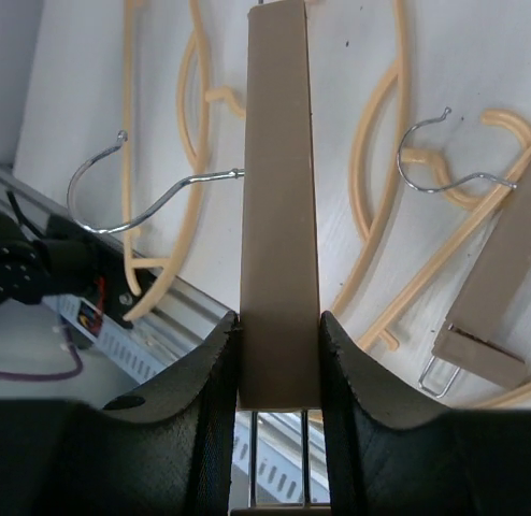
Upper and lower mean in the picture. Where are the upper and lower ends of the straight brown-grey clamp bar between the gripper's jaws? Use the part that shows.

(277, 0) and (283, 410)

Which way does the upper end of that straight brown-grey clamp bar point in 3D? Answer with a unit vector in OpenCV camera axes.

(0.00, -0.94, 0.34)

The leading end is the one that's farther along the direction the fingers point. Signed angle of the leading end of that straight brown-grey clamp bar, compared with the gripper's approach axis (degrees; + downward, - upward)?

-20

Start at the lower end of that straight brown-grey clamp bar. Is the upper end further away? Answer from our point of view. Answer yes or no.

Yes.

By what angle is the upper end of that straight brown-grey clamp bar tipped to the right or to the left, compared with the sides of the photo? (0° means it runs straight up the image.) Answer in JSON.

{"direction": "left", "degrees": 1}

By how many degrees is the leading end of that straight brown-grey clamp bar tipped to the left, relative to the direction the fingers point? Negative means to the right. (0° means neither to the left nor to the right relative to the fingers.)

2

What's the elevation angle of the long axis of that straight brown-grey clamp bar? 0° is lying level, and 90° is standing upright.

16°.

